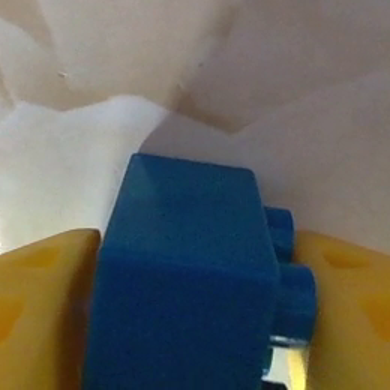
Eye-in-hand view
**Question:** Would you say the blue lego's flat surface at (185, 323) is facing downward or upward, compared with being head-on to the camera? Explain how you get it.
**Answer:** Normal (right, down, forward): [-0.02, 0.36, -0.93]
Result: Downward

